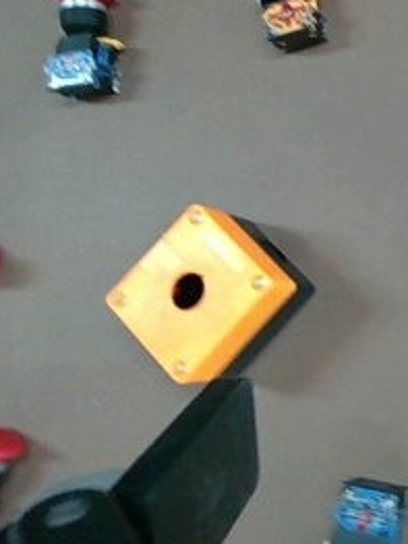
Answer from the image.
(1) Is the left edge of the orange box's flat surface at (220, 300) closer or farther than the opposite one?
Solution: Farther
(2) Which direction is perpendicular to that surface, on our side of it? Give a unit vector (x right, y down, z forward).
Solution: x=-0.51, y=-0.09, z=-0.85
